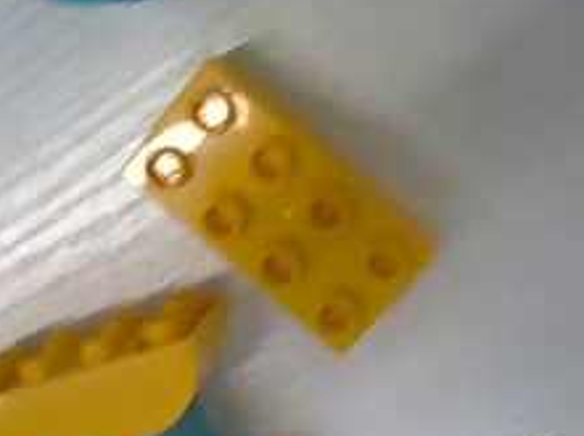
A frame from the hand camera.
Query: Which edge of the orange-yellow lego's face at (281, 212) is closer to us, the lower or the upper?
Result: upper
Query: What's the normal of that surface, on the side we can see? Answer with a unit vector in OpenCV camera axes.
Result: x=-0.13, y=0.17, z=-0.98
